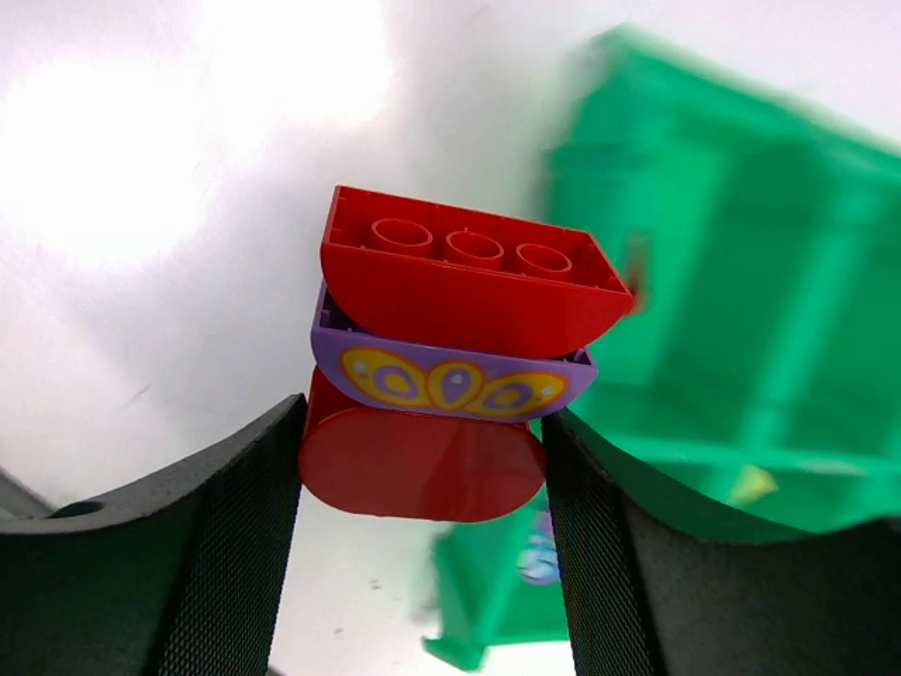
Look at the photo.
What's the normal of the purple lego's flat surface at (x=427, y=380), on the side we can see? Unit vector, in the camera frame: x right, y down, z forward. (0.01, 0.71, -0.71)
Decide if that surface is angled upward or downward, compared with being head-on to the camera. Downward
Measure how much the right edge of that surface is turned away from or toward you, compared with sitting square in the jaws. 1° away from me
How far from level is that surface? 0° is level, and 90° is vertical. 31°
